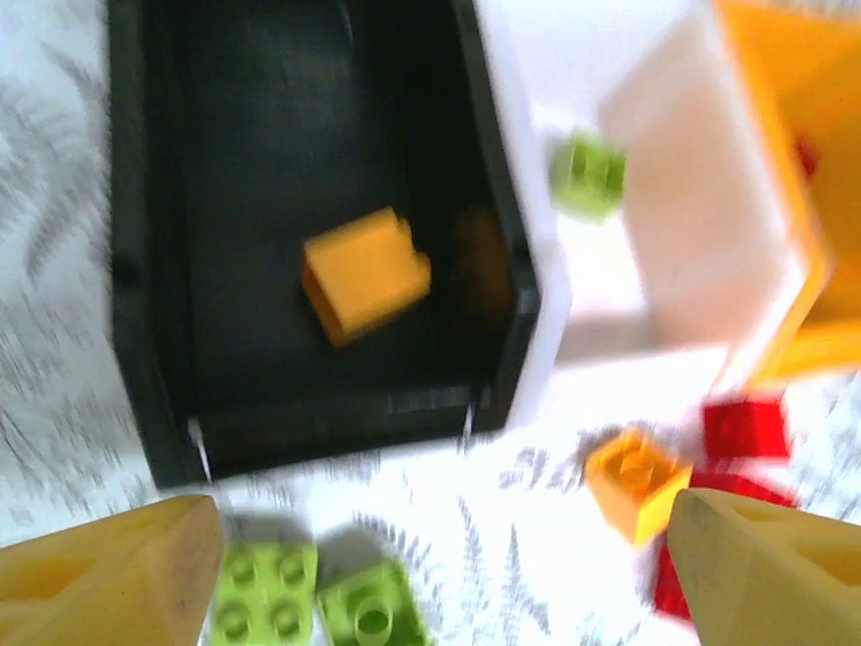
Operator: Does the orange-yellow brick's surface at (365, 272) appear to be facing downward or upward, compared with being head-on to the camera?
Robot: up
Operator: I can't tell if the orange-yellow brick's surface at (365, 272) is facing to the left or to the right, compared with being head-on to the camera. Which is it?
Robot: right
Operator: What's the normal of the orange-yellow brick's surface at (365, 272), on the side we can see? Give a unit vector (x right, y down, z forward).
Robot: [0.29, -0.24, -0.93]
